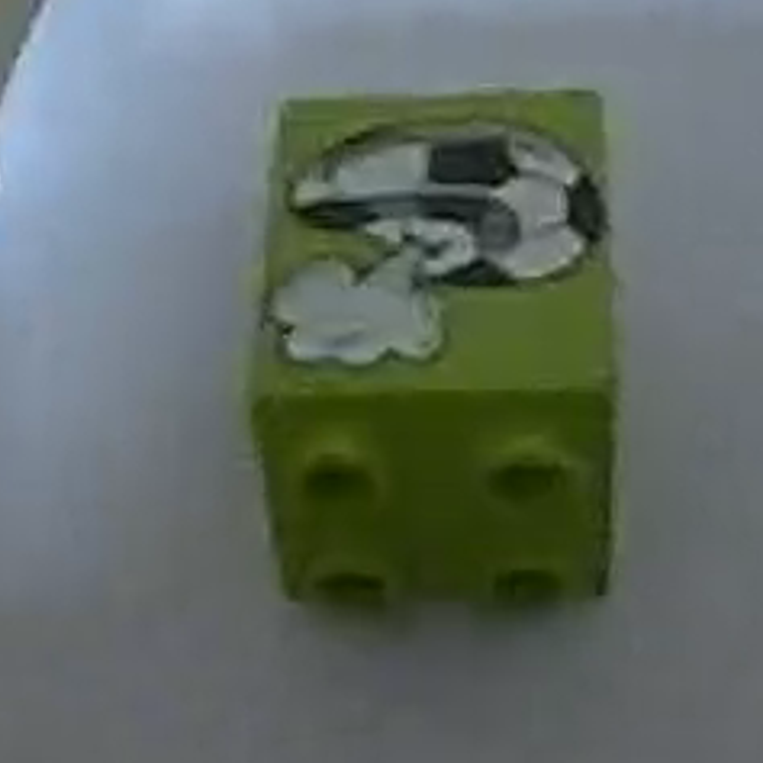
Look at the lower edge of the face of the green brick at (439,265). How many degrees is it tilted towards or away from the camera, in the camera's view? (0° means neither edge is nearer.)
43° towards
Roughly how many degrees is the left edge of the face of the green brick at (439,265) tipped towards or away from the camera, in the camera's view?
3° away
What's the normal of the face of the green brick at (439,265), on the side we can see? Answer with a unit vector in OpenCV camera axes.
[-0.06, -0.63, -0.77]
